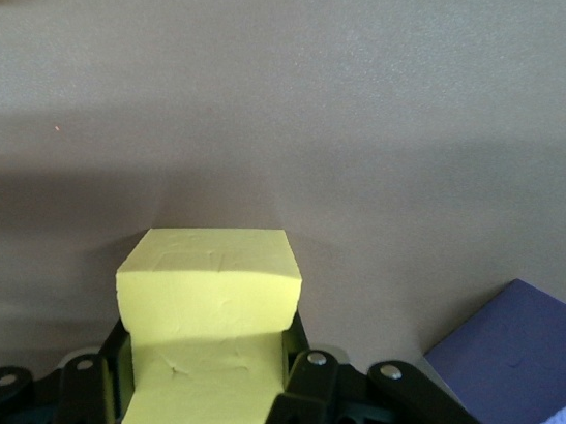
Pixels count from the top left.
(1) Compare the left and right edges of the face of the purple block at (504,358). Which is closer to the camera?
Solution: Right.
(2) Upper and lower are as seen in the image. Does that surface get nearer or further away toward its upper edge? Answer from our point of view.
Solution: Further away.
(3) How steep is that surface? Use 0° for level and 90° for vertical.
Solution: 87°.
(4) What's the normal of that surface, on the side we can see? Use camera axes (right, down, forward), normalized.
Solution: (-0.66, -0.69, -0.28)
